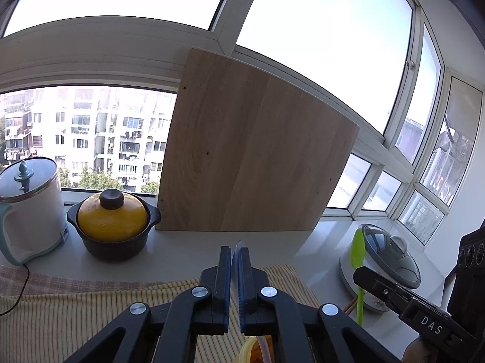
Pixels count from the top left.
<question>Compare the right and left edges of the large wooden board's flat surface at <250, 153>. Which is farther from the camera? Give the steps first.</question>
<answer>Normal (right, down, forward): x=0.39, y=0.43, z=-0.81
Result: Right</answer>
